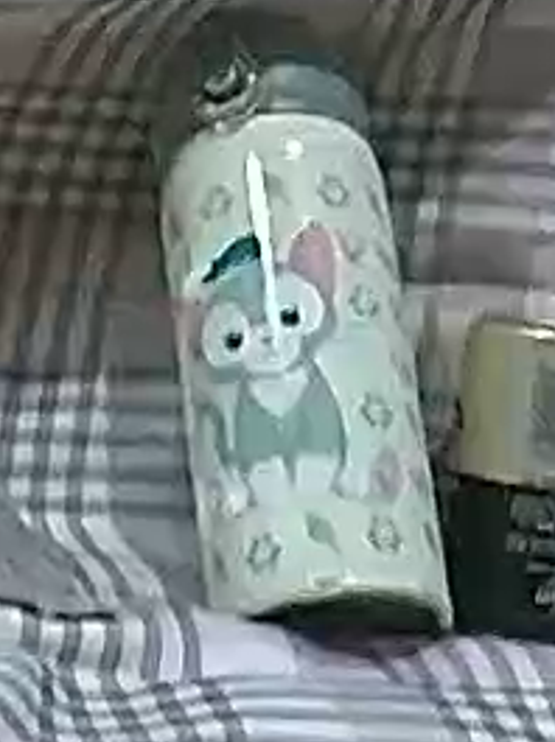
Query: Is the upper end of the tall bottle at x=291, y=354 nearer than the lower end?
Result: no
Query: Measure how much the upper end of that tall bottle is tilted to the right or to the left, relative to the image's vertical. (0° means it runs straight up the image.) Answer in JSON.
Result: {"direction": "left", "degrees": 7}
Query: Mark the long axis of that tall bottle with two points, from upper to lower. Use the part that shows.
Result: x=256, y=67 and x=322, y=643
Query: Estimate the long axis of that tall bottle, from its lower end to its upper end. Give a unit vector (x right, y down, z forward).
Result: x=-0.09, y=-0.89, z=0.44
